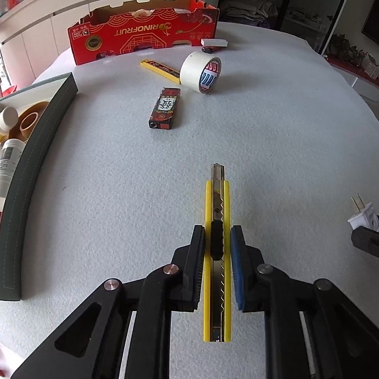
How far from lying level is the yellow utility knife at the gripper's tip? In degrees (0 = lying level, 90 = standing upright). 4°
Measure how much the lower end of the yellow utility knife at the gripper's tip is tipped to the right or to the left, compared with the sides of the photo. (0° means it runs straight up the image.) 0°
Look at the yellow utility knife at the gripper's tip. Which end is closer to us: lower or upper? The lower end
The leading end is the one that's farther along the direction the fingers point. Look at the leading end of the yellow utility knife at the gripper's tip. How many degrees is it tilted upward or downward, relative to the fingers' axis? Upward by 41°
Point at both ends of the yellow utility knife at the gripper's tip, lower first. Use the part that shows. 217,341 and 217,163
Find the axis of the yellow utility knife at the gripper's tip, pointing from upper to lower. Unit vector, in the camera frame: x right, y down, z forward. x=-0.08, y=0.85, z=-0.52
